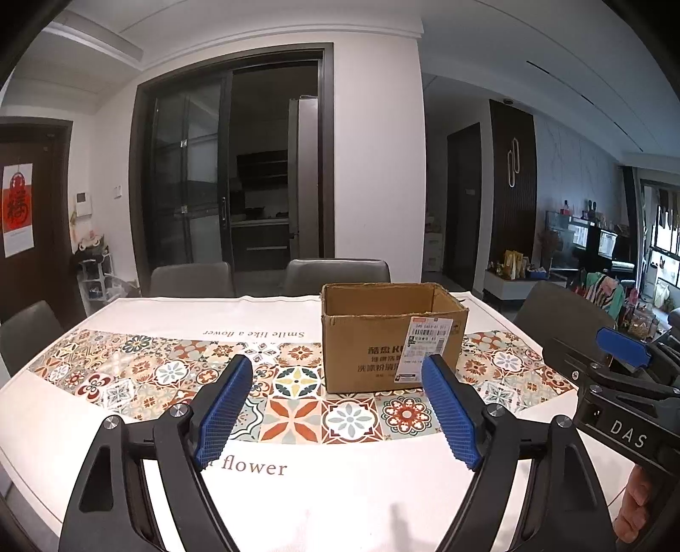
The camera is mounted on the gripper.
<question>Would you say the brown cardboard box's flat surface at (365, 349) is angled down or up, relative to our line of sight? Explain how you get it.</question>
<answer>Normal (right, down, forward): (0.05, 0.30, -0.95)
Result: down</answer>
